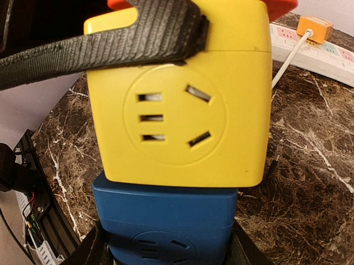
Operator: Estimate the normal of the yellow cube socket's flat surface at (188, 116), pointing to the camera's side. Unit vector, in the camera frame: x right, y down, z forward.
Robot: (-0.15, 0.35, -0.93)
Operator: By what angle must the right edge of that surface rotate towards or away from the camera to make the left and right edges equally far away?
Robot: turn it 5 deg away from the camera
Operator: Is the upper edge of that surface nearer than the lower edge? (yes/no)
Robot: yes
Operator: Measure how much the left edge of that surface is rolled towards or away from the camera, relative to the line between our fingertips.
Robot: 10 deg away from the camera
